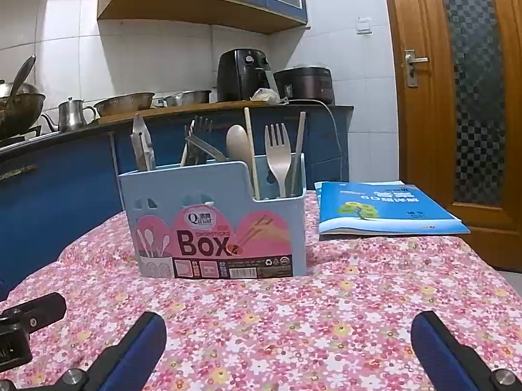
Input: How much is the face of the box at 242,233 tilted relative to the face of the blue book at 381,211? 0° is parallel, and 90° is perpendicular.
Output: 87°
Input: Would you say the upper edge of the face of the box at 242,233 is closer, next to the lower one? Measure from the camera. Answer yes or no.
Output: yes
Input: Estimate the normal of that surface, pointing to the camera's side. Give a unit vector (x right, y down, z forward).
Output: (-0.06, 0.19, -0.98)
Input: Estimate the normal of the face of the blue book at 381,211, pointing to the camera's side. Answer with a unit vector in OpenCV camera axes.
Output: (-0.03, -0.97, -0.23)
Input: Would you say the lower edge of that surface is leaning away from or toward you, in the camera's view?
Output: toward
